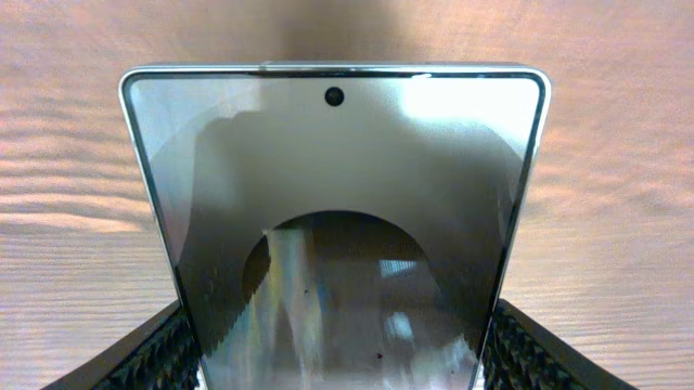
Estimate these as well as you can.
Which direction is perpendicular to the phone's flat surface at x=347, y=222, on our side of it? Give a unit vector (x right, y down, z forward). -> (0.01, 0.43, -0.90)
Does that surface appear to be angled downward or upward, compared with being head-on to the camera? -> down
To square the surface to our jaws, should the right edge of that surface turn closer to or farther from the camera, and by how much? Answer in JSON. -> {"turn": "closer", "degrees": 1}
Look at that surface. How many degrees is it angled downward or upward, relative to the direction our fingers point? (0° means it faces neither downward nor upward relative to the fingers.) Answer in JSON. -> {"direction": "none", "degrees": 0}
